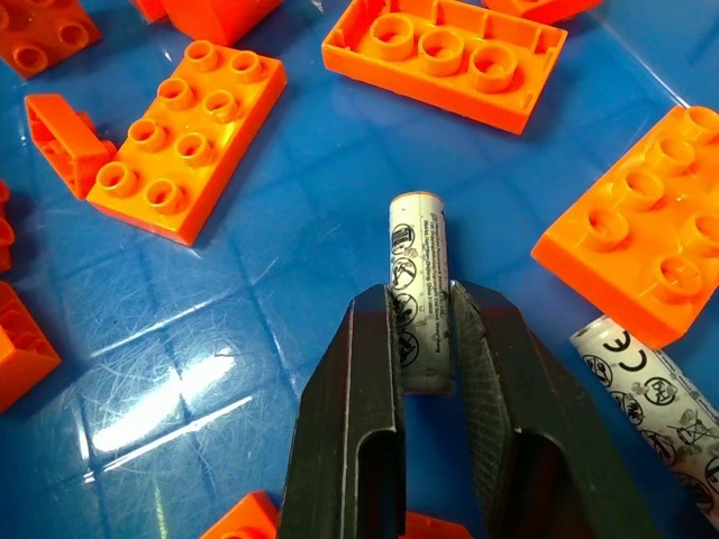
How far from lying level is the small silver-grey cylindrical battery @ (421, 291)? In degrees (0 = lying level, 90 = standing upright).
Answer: 4 deg
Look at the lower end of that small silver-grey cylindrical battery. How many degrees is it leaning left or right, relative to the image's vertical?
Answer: right by 3 deg
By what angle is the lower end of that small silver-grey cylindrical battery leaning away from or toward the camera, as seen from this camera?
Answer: toward by 24 deg
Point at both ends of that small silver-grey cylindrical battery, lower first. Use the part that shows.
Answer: (426, 393) and (415, 192)
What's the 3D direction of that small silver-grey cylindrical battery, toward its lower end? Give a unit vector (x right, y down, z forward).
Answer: [-0.01, 0.90, -0.43]
